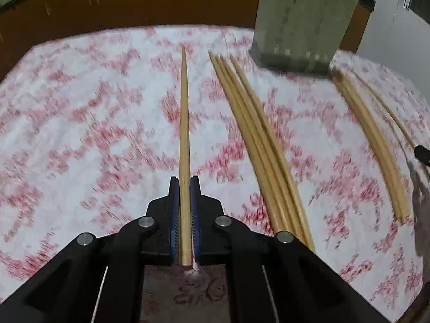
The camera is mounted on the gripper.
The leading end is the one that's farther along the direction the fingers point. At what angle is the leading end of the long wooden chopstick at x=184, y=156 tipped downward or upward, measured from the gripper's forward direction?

32 degrees upward

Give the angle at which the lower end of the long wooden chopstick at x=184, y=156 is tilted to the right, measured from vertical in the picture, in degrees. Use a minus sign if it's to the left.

0

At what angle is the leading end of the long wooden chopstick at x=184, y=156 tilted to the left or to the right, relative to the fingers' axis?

0 degrees

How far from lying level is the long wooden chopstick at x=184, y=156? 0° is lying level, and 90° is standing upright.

4 degrees

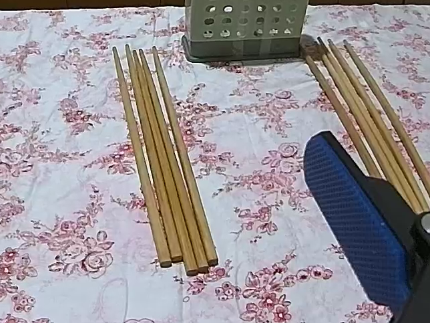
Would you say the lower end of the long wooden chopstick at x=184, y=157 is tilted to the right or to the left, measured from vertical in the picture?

To the right

